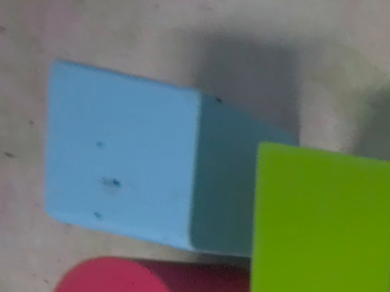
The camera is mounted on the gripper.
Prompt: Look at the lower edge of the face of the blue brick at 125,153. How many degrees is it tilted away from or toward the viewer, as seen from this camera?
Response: toward the viewer by 13 deg

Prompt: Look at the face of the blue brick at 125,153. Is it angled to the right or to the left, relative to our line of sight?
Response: to the left

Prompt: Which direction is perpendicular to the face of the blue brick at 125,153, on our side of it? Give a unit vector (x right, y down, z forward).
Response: (-0.62, -0.19, -0.76)

